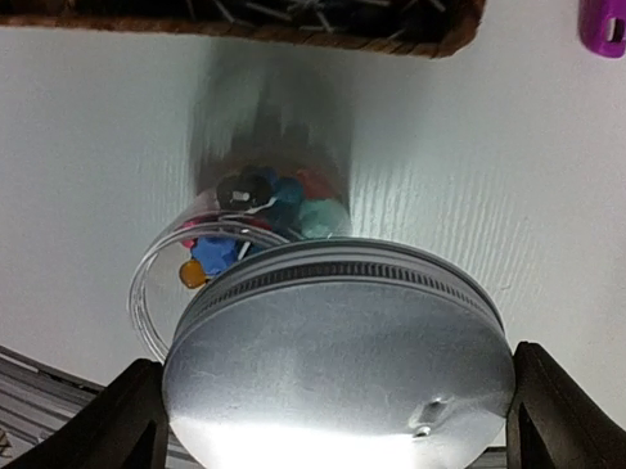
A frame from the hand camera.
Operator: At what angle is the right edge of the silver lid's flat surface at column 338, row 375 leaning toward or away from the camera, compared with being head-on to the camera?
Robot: 1 degree toward the camera
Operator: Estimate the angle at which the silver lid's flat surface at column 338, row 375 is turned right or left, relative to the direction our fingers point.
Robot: 3 degrees left
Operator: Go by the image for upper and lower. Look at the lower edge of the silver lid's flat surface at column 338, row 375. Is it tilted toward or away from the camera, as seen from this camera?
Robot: Away from the camera
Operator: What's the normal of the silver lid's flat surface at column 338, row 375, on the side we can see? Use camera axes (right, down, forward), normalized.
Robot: x=-0.07, y=0.37, z=-0.93
